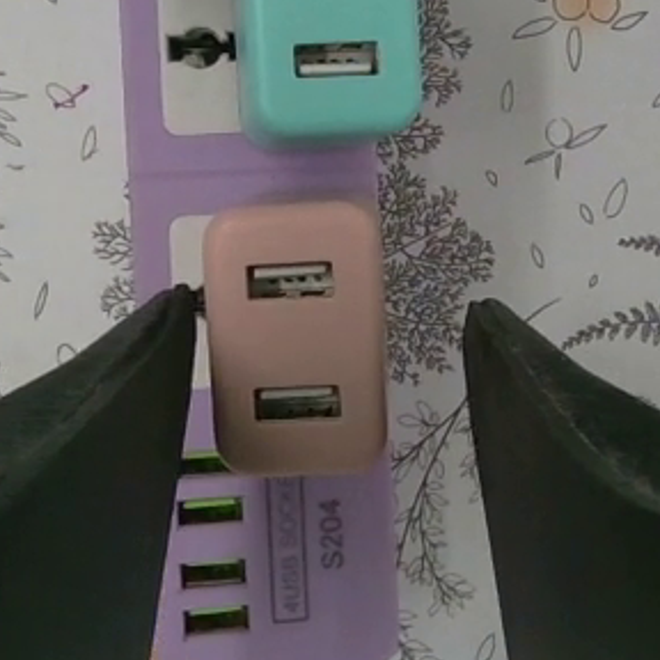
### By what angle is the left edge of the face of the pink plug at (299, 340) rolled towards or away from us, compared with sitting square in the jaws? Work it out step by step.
Normal (right, down, forward): x=-0.06, y=0.18, z=-0.98
Line between the fingertips: x=1.00, y=0.01, z=-0.01
Result: 3 degrees away

